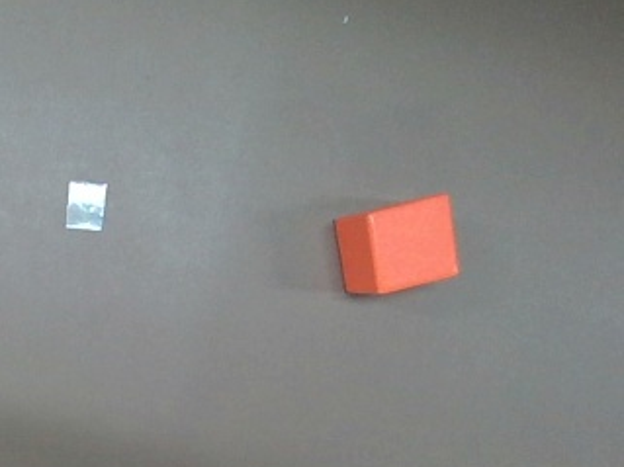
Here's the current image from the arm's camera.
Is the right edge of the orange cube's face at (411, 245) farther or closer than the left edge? Farther.
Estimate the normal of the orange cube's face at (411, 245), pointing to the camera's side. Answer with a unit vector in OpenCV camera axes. (0.40, -0.06, -0.91)
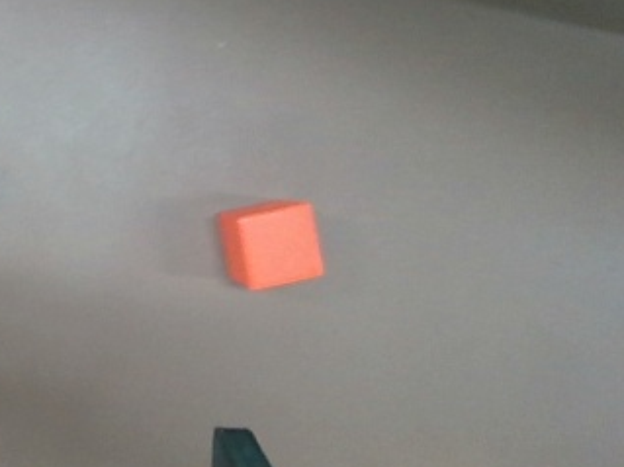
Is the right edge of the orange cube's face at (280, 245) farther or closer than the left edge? Farther.
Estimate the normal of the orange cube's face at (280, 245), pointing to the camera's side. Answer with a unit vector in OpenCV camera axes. (0.42, 0.06, -0.90)
